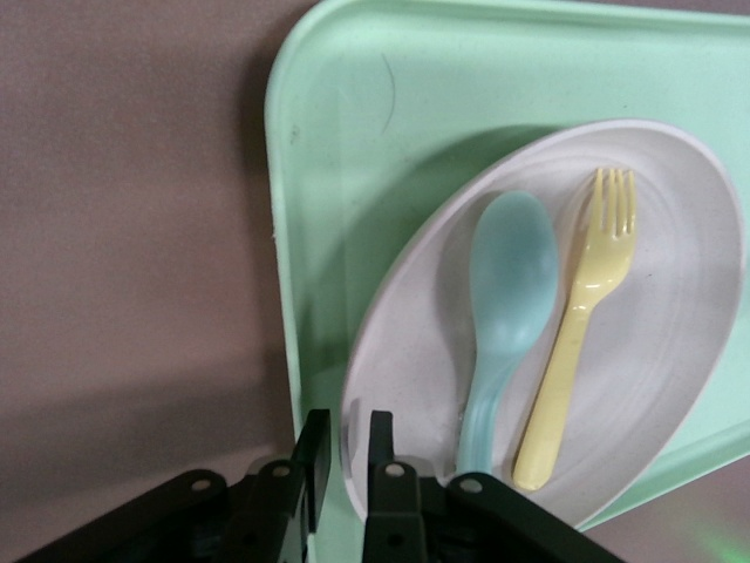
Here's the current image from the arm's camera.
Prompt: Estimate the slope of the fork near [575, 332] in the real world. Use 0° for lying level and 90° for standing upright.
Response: 2 degrees.

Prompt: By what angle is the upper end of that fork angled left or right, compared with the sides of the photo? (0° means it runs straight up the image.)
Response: 19 degrees right.

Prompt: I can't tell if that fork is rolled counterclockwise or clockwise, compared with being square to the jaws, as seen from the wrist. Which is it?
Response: Clockwise.

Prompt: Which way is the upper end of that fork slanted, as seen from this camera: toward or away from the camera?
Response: Toward the camera.

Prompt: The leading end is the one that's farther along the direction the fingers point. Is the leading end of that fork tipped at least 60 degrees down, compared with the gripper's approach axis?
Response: Yes.

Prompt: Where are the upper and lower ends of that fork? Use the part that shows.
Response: [630, 171] and [521, 488]

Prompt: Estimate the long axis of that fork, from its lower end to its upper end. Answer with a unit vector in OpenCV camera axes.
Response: (0.15, -0.93, -0.34)

